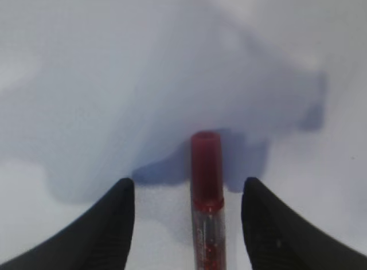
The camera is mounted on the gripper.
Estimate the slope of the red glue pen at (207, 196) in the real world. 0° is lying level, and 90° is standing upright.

2°

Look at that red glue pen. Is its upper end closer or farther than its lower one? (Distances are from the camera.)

closer

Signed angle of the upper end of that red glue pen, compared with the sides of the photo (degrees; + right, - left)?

-2

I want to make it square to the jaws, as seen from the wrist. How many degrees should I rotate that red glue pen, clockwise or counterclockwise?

turn it 3° clockwise

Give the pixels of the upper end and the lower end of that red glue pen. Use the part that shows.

(205, 131) and (210, 269)

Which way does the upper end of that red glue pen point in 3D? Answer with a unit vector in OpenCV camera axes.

x=-0.05, y=-0.96, z=-0.26

